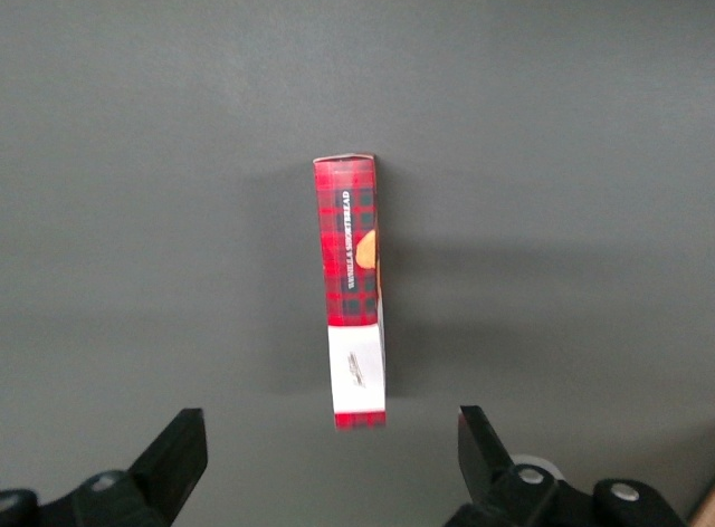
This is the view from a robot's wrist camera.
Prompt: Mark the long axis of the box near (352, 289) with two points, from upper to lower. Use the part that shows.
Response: (342, 154) and (362, 427)

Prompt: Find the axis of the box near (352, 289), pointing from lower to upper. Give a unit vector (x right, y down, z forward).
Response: [-0.06, -0.96, -0.28]

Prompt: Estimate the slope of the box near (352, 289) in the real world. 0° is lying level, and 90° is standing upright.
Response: 1°

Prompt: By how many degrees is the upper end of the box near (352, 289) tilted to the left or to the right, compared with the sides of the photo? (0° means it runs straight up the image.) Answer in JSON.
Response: {"direction": "left", "degrees": 4}

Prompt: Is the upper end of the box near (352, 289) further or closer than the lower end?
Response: Closer

